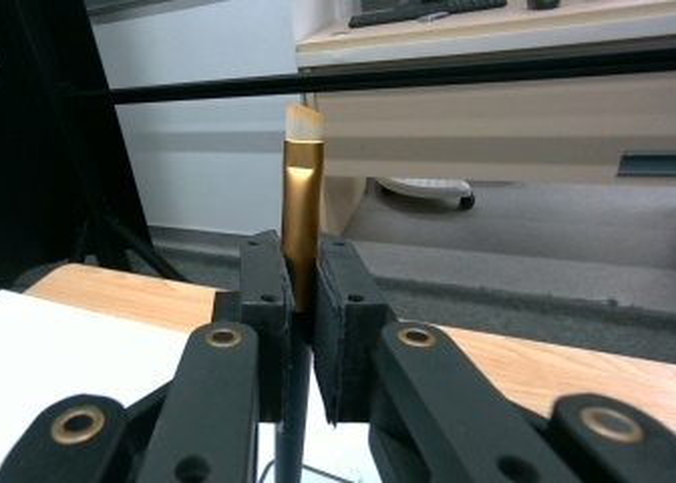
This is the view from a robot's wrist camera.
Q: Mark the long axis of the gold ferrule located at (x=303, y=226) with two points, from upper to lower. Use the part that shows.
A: (x=305, y=141) and (x=300, y=311)
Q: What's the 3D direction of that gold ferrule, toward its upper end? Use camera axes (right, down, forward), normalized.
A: x=0.05, y=-0.97, z=-0.24
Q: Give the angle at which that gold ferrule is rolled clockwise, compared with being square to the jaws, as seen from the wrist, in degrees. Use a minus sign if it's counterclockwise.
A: 0
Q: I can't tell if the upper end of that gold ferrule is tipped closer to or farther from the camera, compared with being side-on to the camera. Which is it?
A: closer
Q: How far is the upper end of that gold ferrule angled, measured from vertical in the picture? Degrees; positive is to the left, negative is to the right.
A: -2
